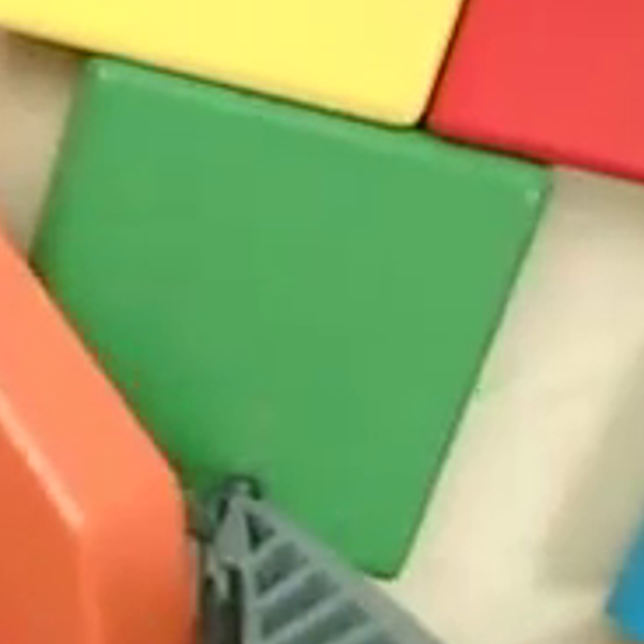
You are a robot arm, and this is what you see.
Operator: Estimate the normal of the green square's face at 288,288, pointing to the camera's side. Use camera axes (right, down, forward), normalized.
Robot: (0.11, 0.37, -0.92)
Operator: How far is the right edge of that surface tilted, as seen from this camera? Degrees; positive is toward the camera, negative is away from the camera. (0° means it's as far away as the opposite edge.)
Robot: -6
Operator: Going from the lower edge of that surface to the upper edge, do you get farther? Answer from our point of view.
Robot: No.
